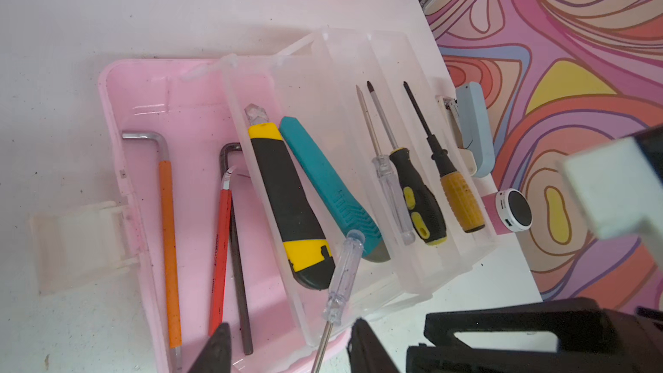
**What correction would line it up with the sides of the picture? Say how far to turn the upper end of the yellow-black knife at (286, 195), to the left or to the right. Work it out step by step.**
Ends: upper (252, 104); lower (322, 290)
Result: Turn it right by 21 degrees.

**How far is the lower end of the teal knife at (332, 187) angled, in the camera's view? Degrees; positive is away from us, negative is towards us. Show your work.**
Ends: lower (388, 260); upper (281, 120)
Axis, upper to lower (right, down, forward): (0.63, 0.78, 0.03)
Result: 3

